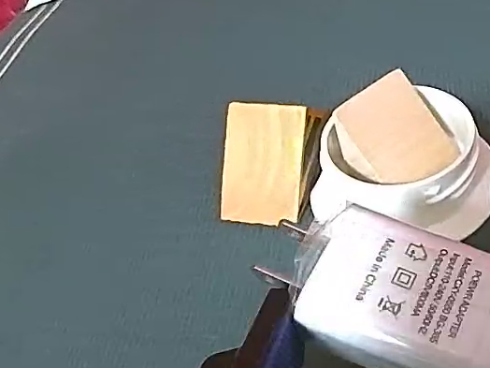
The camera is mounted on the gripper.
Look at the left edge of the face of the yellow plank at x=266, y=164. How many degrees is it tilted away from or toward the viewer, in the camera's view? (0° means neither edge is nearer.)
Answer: 24° away.
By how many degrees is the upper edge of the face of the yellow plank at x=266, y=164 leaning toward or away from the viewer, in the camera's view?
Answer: 0°.
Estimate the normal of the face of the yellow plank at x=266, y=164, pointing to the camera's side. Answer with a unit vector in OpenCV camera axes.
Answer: x=-0.45, y=0.03, z=-0.89
